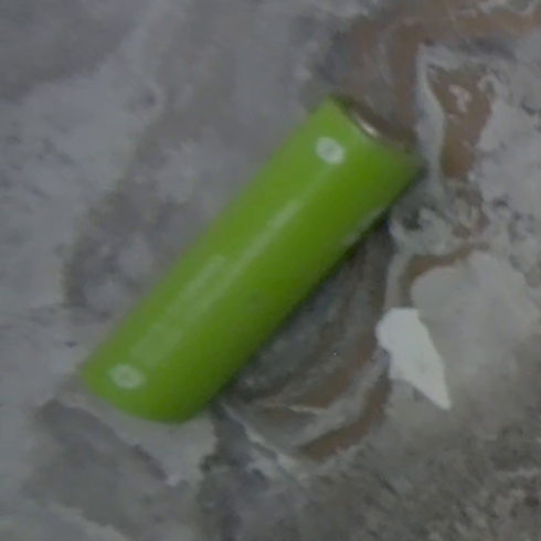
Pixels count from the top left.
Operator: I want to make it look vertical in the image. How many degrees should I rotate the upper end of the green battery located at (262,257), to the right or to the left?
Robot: Turn it to the left by 39 degrees
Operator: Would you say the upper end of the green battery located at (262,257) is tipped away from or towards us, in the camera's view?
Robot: Towards us
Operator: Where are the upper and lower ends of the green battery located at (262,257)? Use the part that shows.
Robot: (376,115) and (136,415)
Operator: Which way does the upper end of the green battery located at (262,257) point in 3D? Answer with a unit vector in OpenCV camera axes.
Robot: x=0.50, y=-0.76, z=-0.43
